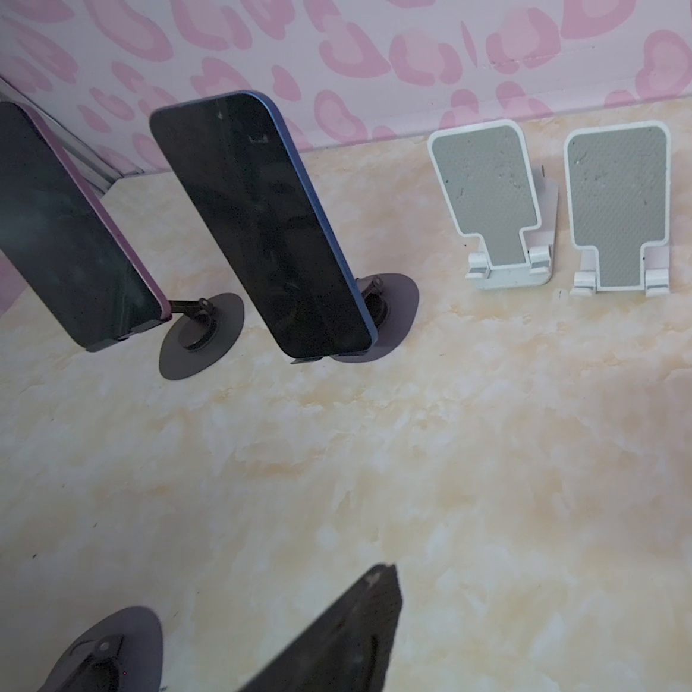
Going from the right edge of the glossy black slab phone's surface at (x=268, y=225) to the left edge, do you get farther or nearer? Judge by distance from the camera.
farther
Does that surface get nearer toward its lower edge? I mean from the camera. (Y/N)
N
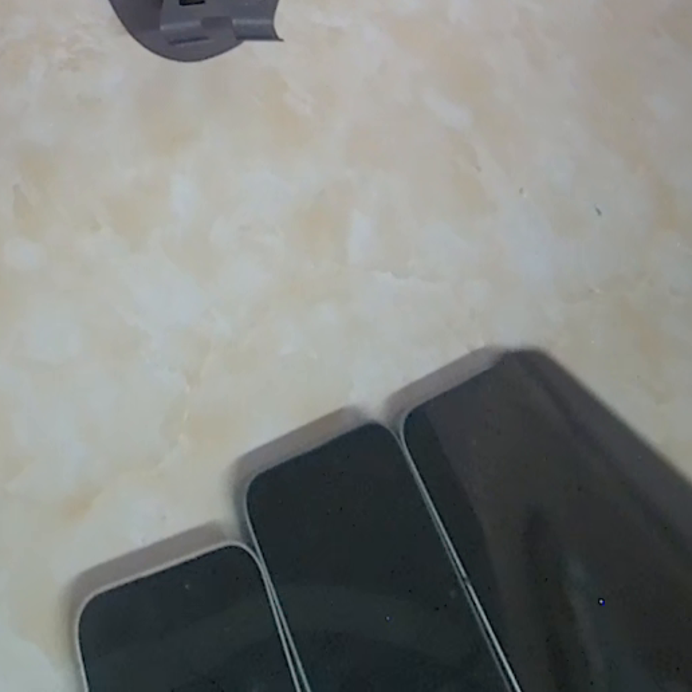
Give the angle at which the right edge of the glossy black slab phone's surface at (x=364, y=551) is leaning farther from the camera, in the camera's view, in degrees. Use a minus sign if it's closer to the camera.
26
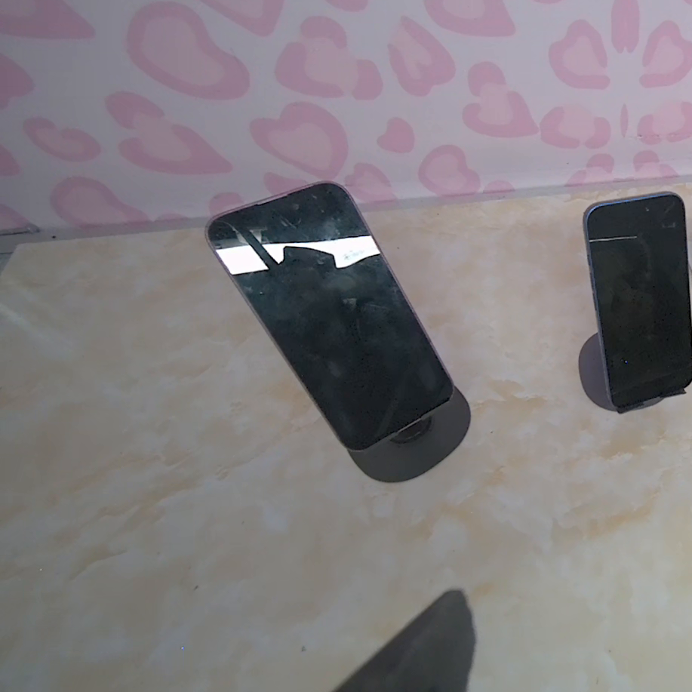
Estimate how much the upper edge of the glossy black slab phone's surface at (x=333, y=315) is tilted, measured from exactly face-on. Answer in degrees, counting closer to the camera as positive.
5
